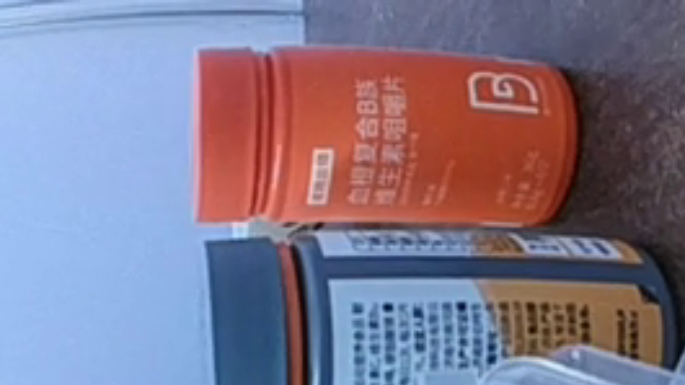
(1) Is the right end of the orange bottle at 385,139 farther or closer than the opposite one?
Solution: farther
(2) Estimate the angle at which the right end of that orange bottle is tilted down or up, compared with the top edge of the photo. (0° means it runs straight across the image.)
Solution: down by 3 degrees
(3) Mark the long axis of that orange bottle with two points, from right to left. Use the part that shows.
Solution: 575,157 and 193,135
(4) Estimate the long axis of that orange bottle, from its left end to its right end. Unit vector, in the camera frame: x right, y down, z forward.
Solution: x=0.98, y=0.04, z=0.18
